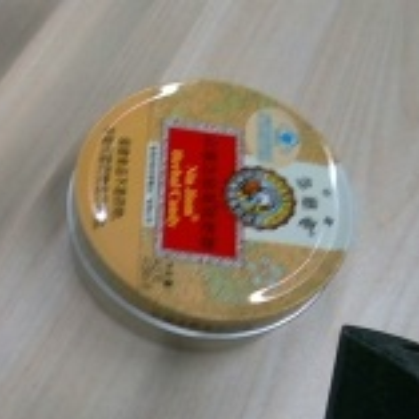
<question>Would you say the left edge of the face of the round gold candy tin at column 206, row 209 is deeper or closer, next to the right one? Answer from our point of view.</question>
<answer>closer</answer>
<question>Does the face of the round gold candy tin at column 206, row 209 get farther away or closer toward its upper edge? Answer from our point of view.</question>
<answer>farther away</answer>
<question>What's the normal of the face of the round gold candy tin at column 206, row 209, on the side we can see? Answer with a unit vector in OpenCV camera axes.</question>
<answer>(0.27, -0.52, -0.81)</answer>
